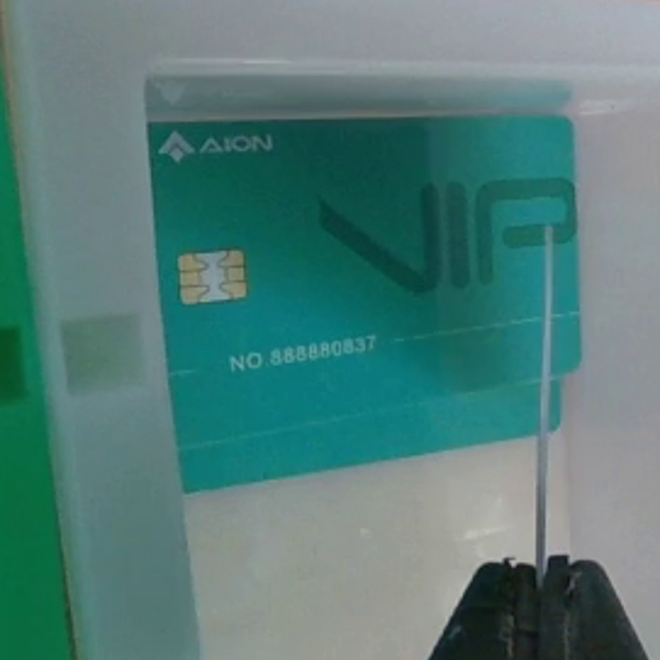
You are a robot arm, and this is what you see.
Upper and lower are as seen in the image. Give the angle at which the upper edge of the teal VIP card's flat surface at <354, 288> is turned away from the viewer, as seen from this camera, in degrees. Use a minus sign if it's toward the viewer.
-8
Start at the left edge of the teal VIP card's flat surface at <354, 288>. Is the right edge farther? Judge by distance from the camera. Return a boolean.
True
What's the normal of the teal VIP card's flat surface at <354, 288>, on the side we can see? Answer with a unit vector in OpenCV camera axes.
(0.39, 0.16, -0.91)
